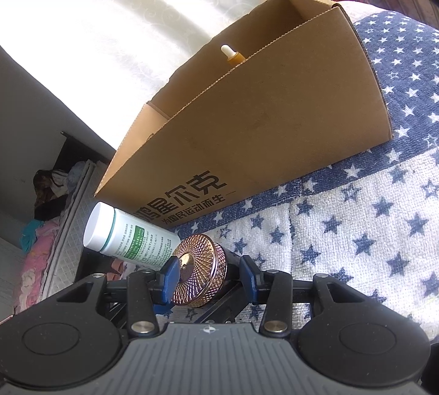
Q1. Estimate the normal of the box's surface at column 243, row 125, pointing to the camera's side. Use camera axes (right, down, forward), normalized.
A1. (-0.09, 0.83, -0.55)

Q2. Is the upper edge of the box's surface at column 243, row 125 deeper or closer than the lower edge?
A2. Closer.

